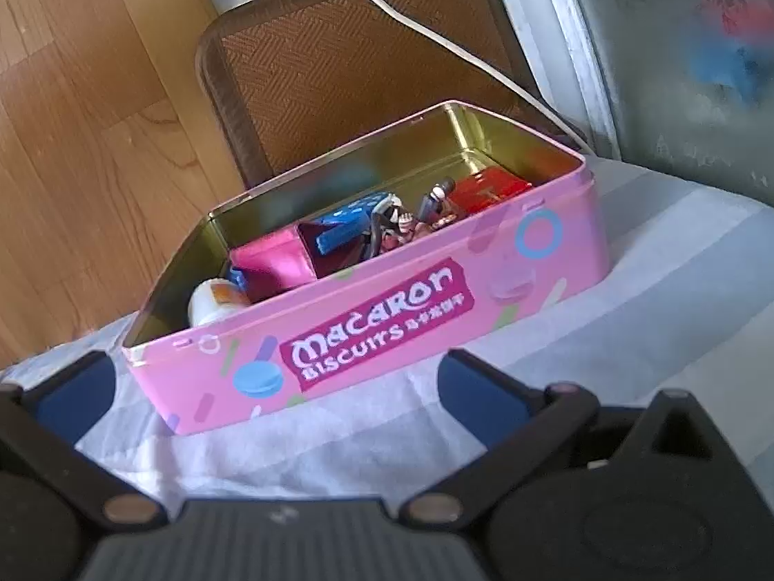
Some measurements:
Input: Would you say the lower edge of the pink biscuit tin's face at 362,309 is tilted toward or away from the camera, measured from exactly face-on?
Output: Away
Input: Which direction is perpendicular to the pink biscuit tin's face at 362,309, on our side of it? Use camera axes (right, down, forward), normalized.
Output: [0.13, 0.45, -0.88]
